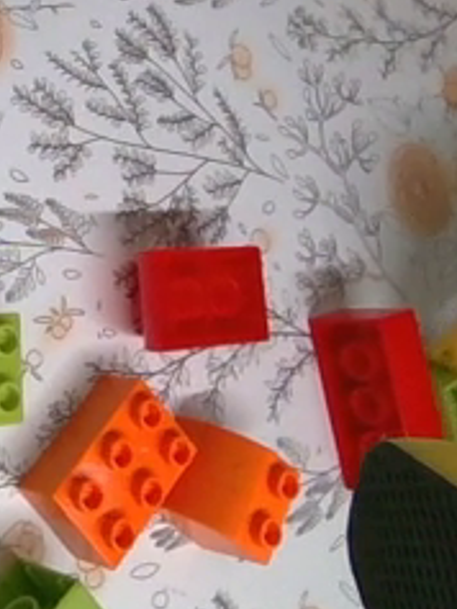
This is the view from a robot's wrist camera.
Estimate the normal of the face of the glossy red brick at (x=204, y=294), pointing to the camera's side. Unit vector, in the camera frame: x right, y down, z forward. [0.66, -0.02, -0.75]
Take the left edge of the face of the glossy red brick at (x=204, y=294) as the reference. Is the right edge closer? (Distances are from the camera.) No
